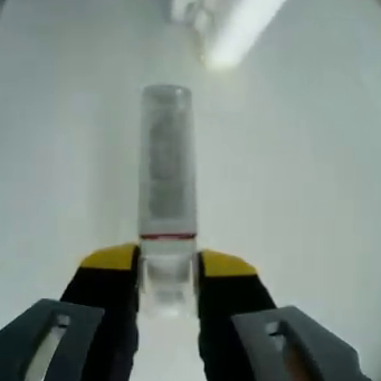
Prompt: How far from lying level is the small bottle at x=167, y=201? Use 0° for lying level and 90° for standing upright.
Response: 4°.

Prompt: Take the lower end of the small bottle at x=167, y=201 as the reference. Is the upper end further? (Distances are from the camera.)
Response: Yes.

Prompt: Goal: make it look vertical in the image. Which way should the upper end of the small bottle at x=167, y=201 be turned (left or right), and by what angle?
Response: Turn it right by 1°.

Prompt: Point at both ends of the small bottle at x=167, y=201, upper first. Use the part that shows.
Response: x=165, y=85 and x=169, y=316

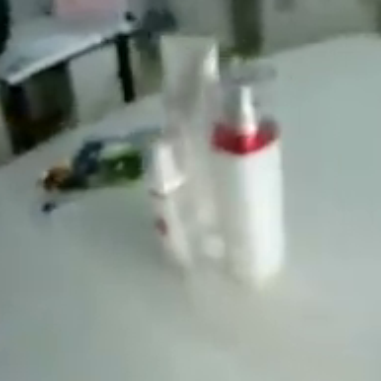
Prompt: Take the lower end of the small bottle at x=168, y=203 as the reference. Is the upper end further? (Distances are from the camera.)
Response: No.

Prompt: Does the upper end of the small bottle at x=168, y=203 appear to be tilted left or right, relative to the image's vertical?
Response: Left.

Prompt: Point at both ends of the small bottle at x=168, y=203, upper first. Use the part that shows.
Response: x=159, y=140 and x=179, y=267

